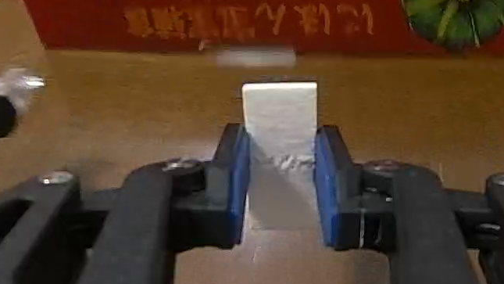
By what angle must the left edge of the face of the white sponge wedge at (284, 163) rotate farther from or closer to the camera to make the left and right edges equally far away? Turn it closer to the camera by 5 degrees.
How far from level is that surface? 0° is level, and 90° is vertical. 61 degrees.
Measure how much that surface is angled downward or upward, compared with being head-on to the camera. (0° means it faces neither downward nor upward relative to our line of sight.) Down by 14 degrees.
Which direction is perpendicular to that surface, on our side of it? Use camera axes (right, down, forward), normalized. (-0.14, 0.21, -0.97)
